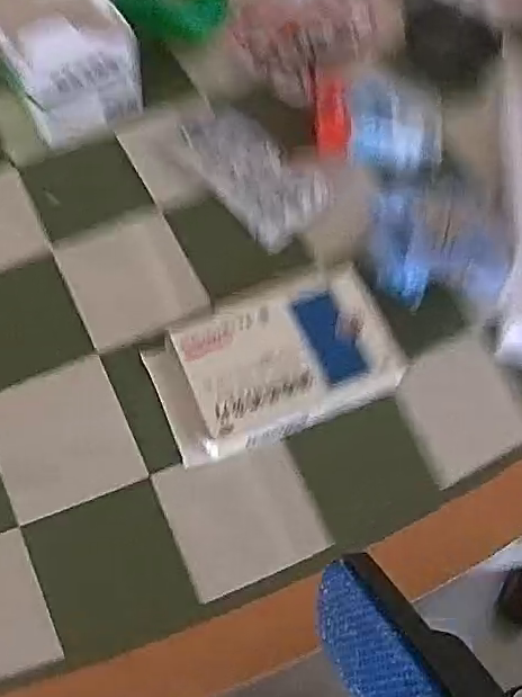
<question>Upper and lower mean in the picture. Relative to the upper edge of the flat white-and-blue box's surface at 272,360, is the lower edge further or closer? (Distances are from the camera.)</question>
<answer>Closer</answer>
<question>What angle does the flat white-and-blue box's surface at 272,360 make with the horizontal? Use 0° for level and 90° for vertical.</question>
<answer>4°</answer>
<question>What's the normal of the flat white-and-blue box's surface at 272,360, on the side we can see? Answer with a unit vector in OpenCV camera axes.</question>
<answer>x=0.06, y=-0.47, z=-0.88</answer>
